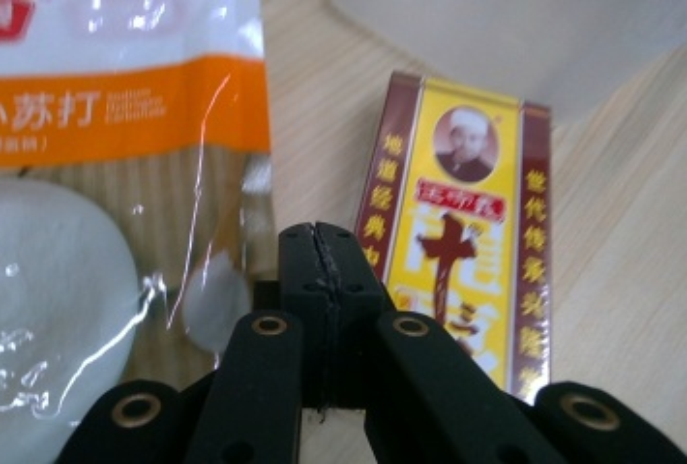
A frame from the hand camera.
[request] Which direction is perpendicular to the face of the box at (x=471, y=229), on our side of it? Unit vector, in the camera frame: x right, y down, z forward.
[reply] [0.16, -0.41, -0.90]
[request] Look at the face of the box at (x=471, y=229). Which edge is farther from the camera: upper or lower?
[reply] upper
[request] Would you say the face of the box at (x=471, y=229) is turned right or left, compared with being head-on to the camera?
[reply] right
